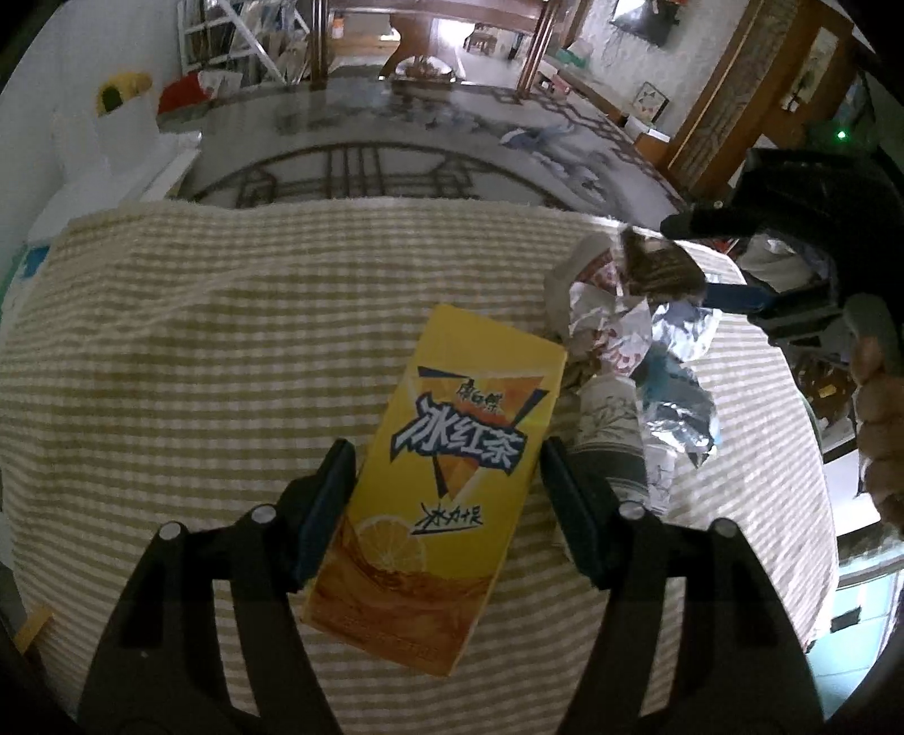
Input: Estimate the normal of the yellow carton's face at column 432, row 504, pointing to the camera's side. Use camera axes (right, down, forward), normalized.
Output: (0.10, -0.41, -0.91)
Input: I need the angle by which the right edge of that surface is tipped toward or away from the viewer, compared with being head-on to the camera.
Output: Away by 3 deg.
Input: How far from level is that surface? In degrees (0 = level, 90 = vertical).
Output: 6 deg.
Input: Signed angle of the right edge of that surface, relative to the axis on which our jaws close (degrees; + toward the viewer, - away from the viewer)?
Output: -4
